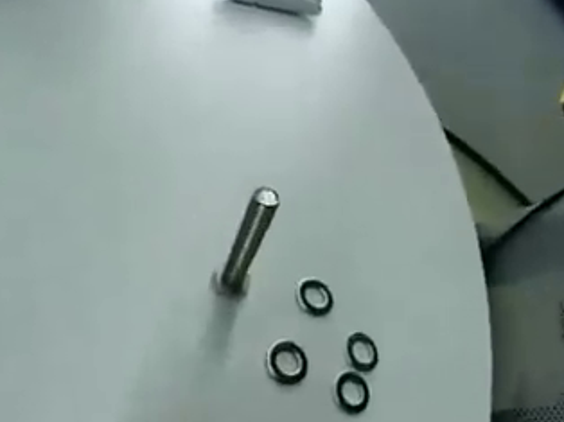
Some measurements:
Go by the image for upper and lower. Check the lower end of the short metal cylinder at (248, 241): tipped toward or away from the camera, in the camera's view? away
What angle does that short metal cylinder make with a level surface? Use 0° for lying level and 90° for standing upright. 90°
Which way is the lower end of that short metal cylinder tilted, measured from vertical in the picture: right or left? left
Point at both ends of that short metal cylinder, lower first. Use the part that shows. (225, 294) and (269, 188)
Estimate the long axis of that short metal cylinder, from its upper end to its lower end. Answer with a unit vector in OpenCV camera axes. [-0.32, 0.64, 0.70]
